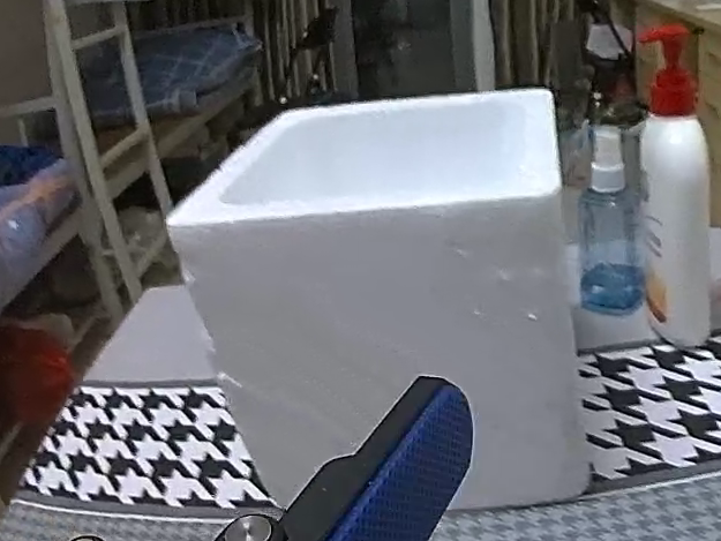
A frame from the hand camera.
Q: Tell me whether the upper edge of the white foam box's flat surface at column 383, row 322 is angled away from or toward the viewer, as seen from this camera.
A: Toward.
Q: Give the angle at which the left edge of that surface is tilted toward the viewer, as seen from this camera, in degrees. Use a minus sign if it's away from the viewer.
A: -12
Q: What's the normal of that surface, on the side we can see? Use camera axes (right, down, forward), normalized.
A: (-0.21, 0.45, -0.86)
